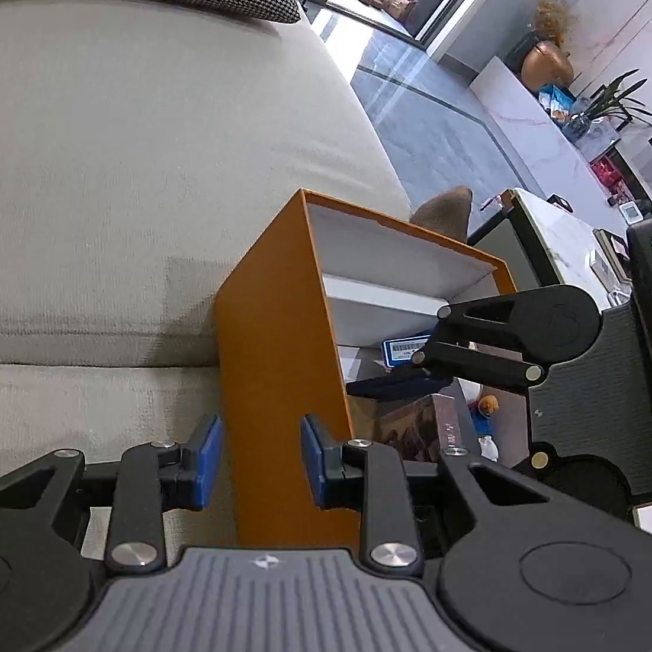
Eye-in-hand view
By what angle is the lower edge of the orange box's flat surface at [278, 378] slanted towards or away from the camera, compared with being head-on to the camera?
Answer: 7° towards.
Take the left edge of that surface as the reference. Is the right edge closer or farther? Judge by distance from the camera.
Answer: Closer.
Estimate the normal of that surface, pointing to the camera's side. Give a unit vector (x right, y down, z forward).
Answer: x=-0.82, y=-0.11, z=-0.57
